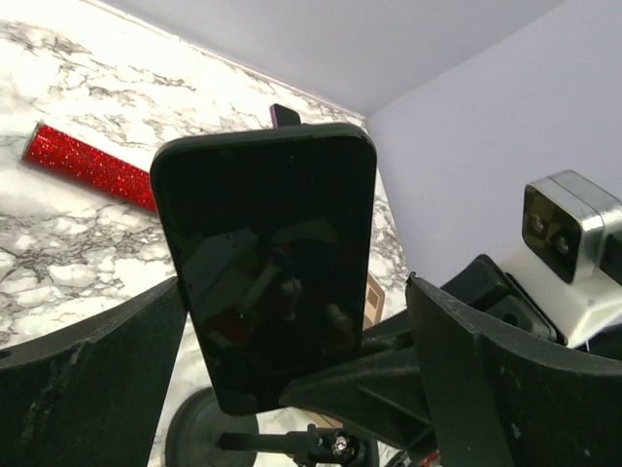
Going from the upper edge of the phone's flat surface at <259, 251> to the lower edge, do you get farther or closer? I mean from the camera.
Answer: farther
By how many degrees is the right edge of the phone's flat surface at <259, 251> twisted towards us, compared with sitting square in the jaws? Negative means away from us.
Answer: -9
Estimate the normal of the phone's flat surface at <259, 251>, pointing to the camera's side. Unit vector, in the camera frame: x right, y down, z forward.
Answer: (0.15, 0.58, -0.80)
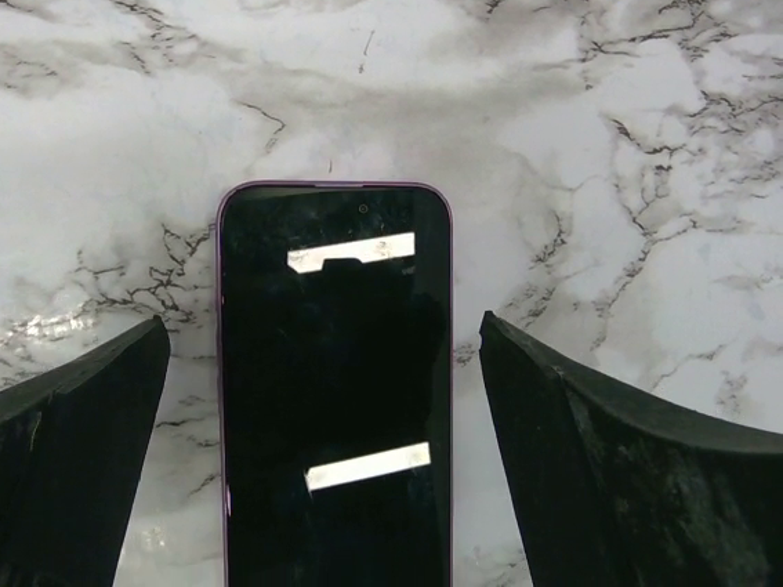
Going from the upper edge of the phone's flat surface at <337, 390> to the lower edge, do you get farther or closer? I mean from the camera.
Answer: farther
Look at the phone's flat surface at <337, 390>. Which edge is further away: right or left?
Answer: right
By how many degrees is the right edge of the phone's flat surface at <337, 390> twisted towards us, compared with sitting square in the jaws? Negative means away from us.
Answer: -12
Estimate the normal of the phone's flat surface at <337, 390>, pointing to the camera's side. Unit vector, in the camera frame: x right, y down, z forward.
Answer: (0.29, 0.09, -0.95)
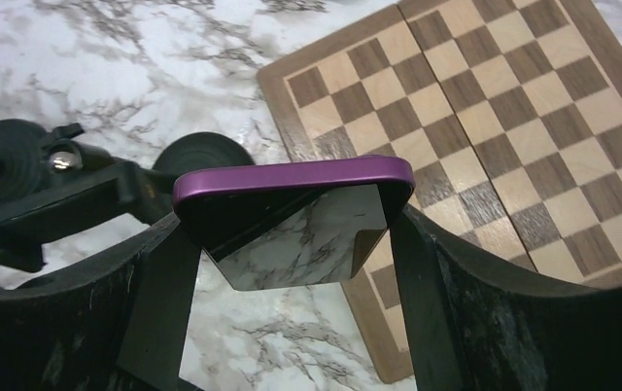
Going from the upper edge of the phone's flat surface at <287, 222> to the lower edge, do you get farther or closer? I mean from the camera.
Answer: farther
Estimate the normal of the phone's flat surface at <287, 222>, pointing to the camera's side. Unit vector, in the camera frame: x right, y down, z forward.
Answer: (0.10, 0.90, -0.42)
